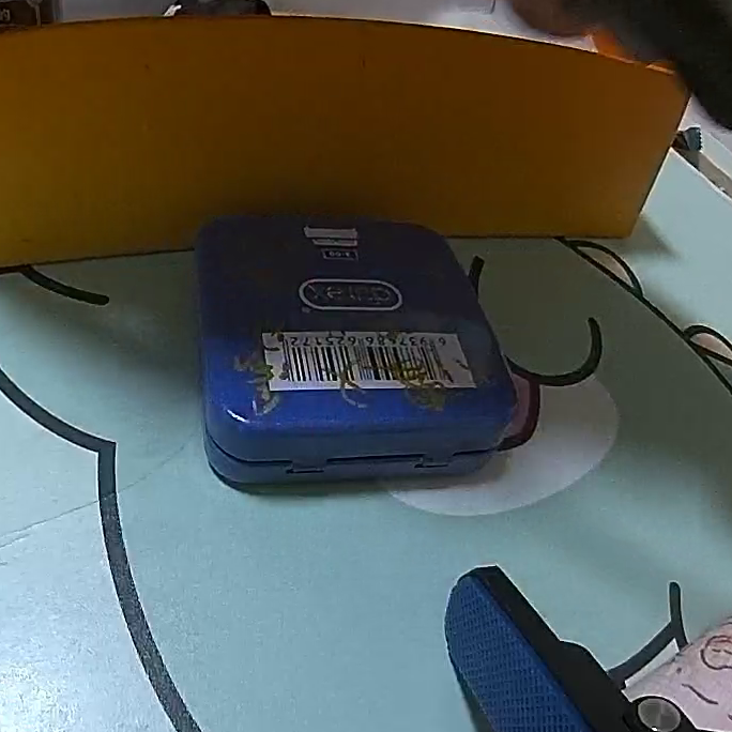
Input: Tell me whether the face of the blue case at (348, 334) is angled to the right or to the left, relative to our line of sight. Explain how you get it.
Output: Normal (right, down, forward): (0.25, -0.65, -0.71)
Result: To the right.
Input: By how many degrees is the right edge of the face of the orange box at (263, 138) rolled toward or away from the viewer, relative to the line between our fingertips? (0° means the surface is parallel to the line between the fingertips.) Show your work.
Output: Normal (right, down, forward): (0.31, 0.76, -0.57)
Line between the fingertips: (0.95, 0.01, 0.32)
Result: 7° away from the viewer.
